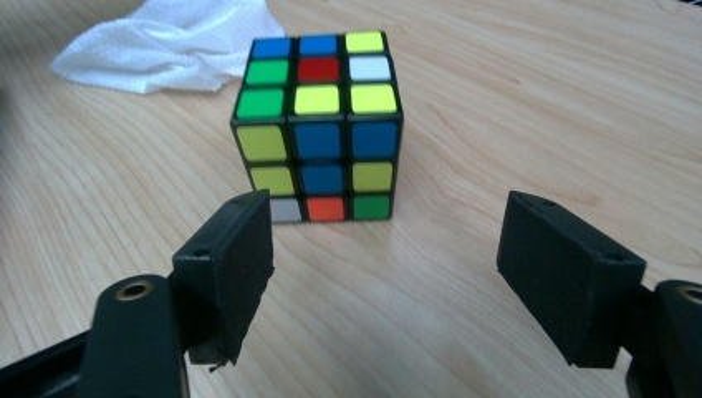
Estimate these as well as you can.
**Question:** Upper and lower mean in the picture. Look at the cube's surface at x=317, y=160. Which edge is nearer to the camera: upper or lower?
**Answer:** the upper edge

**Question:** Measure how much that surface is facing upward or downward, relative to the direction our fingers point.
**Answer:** 32 deg downward

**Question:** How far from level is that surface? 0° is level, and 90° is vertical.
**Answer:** 89 deg

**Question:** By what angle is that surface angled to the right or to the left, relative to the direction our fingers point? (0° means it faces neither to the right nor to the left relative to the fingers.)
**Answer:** 1 deg to the right

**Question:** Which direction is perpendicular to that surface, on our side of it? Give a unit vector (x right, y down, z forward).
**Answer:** x=0.01, y=0.76, z=-0.65

